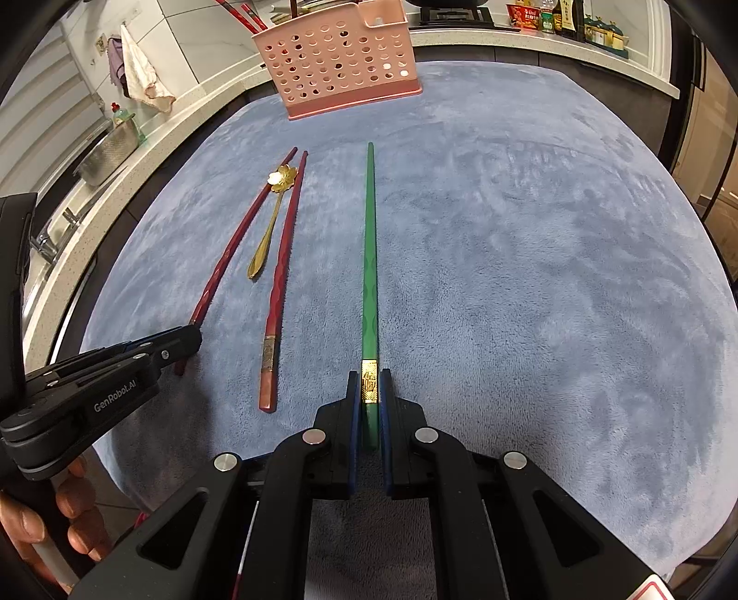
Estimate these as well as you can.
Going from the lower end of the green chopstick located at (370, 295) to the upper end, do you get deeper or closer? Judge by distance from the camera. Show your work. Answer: Ends: upper (370, 142); lower (369, 449)
Axis, lower to upper (right, down, forward): (0.00, -0.85, 0.53)
Result: deeper
